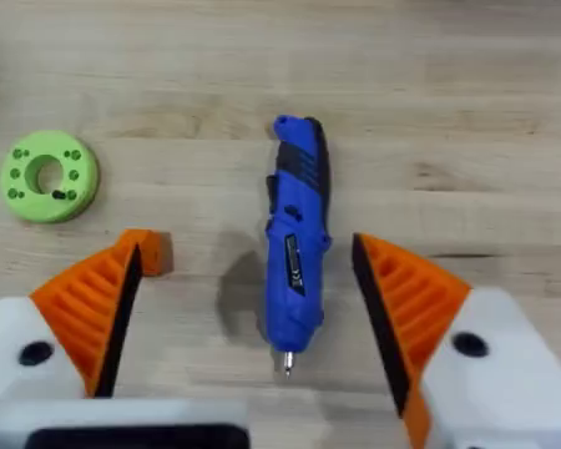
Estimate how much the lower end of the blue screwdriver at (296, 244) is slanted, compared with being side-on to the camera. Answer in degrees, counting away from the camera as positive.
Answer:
-8
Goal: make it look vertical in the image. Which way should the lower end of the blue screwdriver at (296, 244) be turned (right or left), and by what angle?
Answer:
Turn it 4 deg right
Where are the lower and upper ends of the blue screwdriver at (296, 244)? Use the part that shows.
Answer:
(287, 375) and (305, 117)
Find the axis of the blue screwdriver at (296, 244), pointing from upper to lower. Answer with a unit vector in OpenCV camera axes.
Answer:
[-0.07, 0.98, -0.17]
